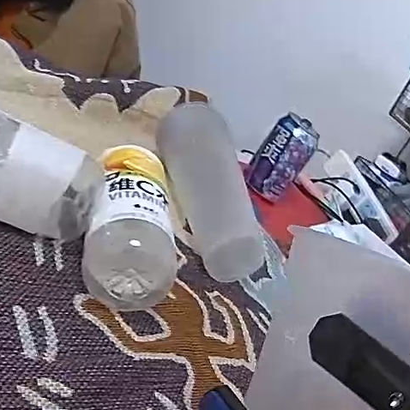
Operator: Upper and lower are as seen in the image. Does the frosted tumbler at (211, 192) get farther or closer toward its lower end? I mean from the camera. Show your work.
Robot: Ends: lower (235, 282); upper (183, 102)
Axis, upper to lower (right, down, forward): (0.19, 0.73, -0.66)
Result: closer
